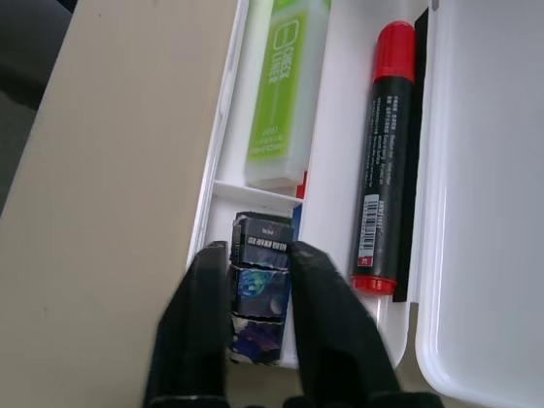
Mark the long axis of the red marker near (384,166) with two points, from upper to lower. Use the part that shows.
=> (396,21) and (373,294)
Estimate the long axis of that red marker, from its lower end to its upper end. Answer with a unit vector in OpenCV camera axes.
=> (0.14, -0.94, 0.30)
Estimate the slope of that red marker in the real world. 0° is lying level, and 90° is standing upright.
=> 0°
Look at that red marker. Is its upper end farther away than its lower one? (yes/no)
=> yes
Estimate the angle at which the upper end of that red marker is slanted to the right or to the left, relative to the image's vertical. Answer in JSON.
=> {"direction": "right", "degrees": 5}
